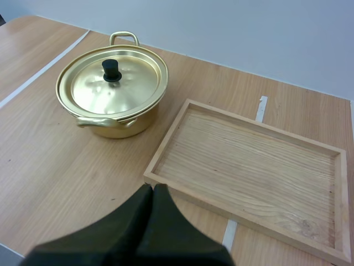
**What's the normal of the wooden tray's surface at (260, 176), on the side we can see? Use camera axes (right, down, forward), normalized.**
(0.01, -0.58, -0.82)

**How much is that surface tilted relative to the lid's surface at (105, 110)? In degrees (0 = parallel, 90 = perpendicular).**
2°

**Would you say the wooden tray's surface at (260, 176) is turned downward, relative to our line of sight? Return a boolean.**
false

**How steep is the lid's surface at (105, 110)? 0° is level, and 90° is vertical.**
0°

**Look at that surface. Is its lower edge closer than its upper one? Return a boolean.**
true

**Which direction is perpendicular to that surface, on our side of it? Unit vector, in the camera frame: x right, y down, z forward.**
(-0.01, -0.57, -0.82)

